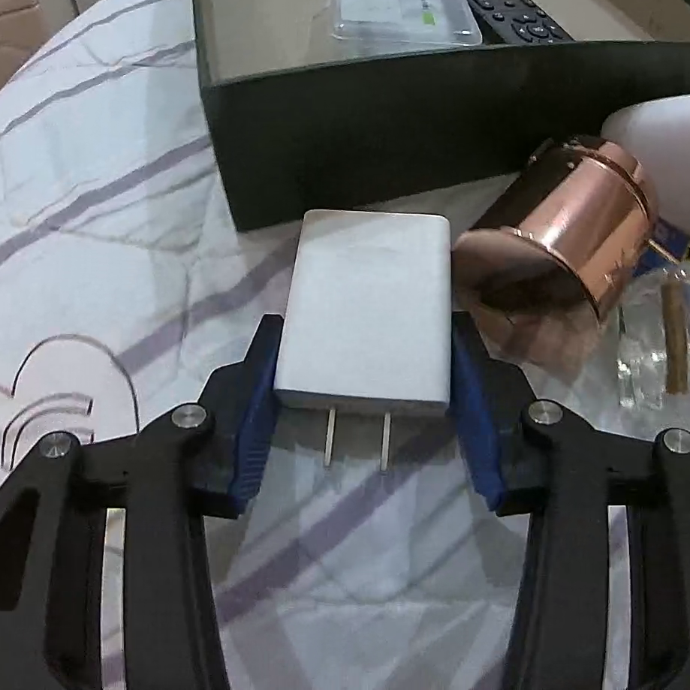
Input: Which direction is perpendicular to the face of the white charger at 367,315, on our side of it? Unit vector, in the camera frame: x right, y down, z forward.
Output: [-0.05, -0.38, -0.92]
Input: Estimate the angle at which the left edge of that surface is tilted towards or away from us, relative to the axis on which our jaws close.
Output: 2° away from us
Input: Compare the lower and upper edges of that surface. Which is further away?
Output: the upper edge
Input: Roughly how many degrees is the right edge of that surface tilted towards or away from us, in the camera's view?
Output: 1° towards us
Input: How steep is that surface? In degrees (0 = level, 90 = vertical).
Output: 5°
